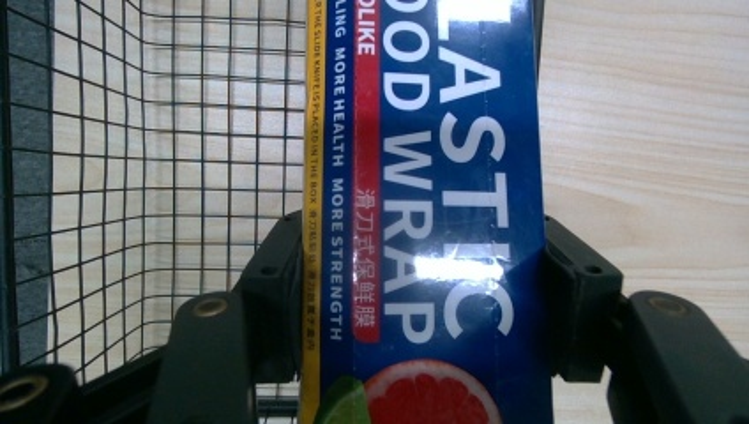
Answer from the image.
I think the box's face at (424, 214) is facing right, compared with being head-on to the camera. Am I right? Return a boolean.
True

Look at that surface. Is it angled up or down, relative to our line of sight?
Up

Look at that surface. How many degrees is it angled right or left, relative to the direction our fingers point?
Right by 5°

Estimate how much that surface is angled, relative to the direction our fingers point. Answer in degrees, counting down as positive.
-26

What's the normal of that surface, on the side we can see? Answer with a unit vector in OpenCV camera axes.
[0.08, -0.15, -0.99]

